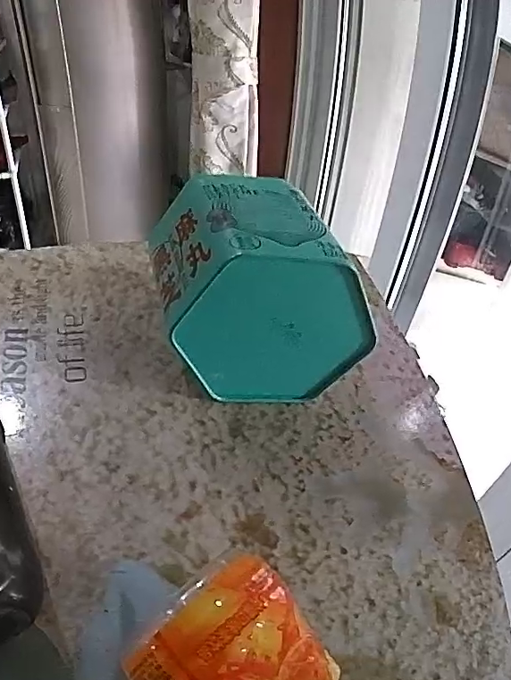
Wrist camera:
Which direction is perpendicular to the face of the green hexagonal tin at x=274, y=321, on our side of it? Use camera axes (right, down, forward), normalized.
[0.23, 0.65, -0.72]
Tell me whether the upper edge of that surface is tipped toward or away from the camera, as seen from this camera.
Toward.
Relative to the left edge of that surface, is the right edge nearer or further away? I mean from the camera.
Further away.
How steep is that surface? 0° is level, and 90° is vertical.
89 degrees.
